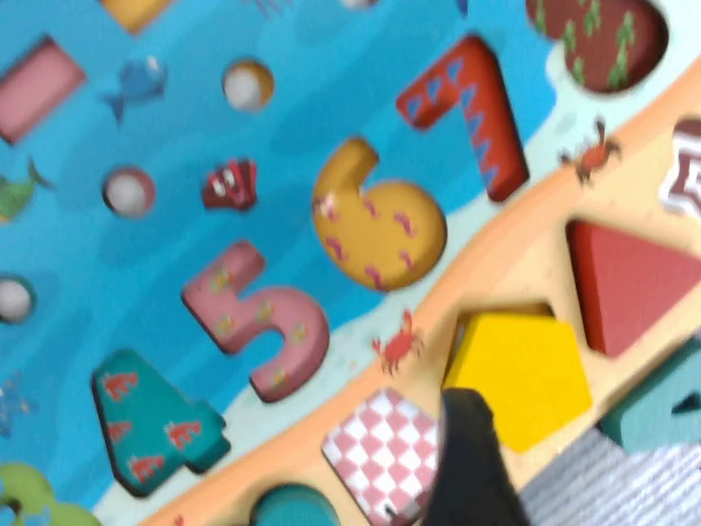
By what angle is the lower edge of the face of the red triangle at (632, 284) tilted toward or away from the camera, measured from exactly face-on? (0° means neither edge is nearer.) 7° away from the camera
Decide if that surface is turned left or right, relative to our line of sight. right
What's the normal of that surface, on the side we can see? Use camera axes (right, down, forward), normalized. (0.11, 0.08, -0.99)
